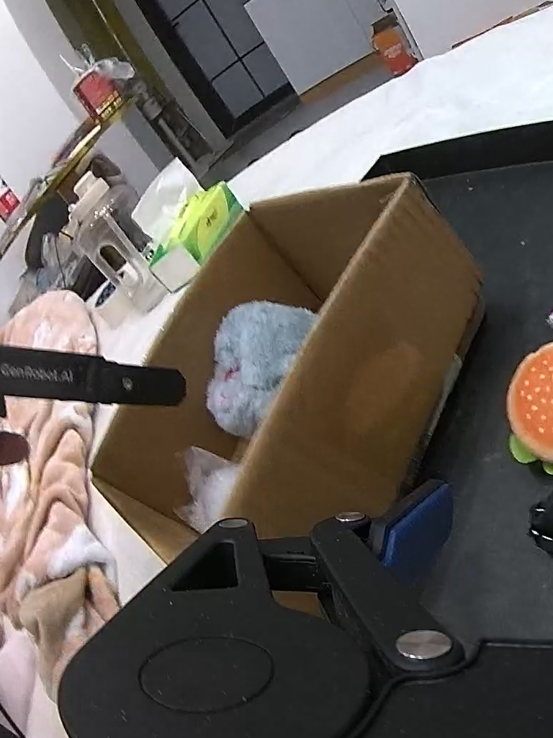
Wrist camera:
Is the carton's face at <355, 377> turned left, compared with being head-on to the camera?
No
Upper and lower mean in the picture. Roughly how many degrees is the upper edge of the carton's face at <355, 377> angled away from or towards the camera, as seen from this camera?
2° towards the camera
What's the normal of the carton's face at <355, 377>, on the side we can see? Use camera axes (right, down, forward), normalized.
x=0.49, y=0.03, z=-0.87
